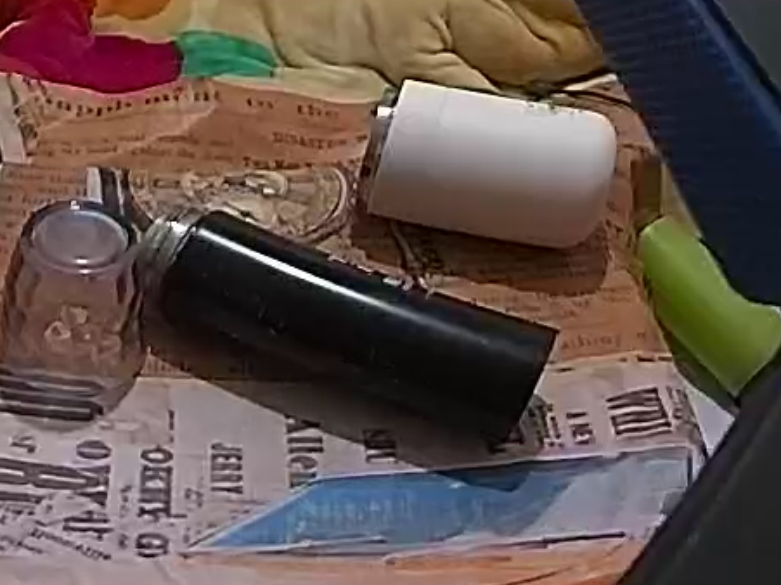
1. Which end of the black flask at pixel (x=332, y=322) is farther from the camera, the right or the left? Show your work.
Ends: right (x=541, y=393); left (x=130, y=234)
Axis, left to right (right, down, forward): x=0.92, y=0.39, z=-0.10
Result: Left
